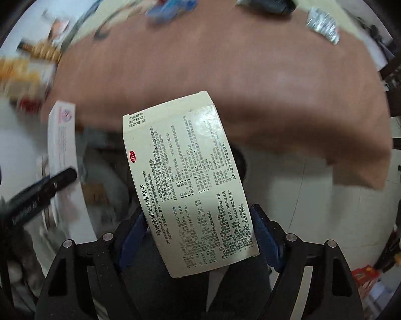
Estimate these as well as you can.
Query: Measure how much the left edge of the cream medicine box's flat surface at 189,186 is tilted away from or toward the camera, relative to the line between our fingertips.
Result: Toward by 1°
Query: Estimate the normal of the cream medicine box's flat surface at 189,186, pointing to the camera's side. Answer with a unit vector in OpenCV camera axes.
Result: [0.02, -0.11, -0.99]
